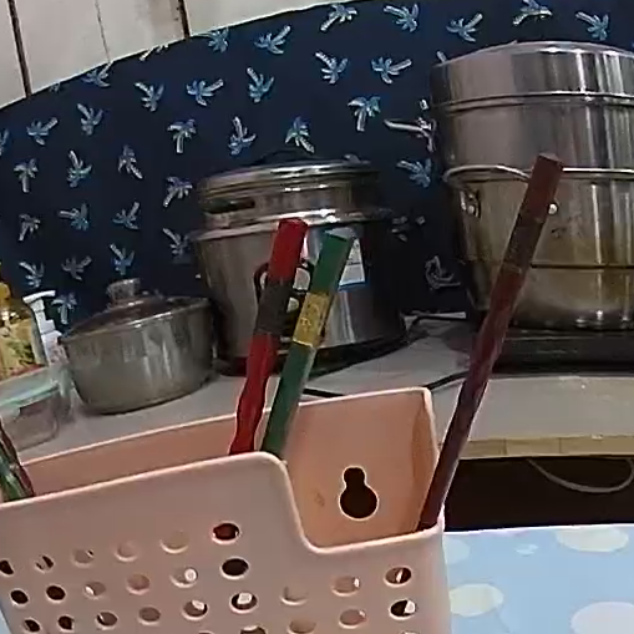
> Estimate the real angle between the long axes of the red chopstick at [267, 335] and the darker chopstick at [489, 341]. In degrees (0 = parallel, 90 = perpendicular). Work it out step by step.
Ends: lower [240, 454]; upper [296, 218]
Axis, upper to lower (right, down, forward): (-0.23, 0.95, 0.19)
Other ends: upper [552, 156]; lower [424, 531]
Other axis, lower to upper: (0.21, -0.95, -0.23)
Result: 2°
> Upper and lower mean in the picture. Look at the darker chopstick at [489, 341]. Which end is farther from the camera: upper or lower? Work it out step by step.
Ends: upper [552, 156]; lower [424, 531]
Axis, lower to upper (right, down, forward): (0.21, -0.95, -0.23)
Result: the lower end
